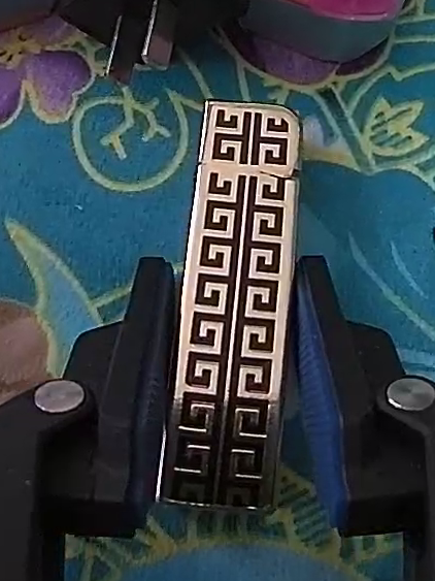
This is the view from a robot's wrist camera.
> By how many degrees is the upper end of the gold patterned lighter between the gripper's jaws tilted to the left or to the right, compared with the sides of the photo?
to the right by 6 degrees
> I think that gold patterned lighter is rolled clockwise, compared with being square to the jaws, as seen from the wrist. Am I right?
yes
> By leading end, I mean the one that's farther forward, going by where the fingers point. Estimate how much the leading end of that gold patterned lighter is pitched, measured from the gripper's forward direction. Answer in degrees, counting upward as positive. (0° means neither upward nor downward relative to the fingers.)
47
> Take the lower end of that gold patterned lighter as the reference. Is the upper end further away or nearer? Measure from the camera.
further away
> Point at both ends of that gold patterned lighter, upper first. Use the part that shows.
<257, 103> and <216, 507>
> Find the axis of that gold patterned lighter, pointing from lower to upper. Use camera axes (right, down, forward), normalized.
[0.11, -0.97, 0.22]
